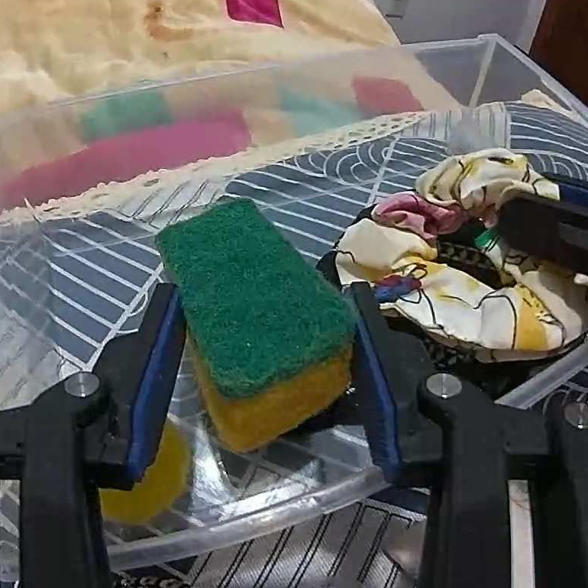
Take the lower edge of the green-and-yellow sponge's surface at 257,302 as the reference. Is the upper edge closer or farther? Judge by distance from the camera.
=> Farther.
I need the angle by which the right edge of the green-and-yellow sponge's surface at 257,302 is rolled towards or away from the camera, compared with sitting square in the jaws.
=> 3 degrees towards the camera.
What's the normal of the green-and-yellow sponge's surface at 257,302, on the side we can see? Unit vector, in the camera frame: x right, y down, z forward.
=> (-0.01, -0.67, -0.74)
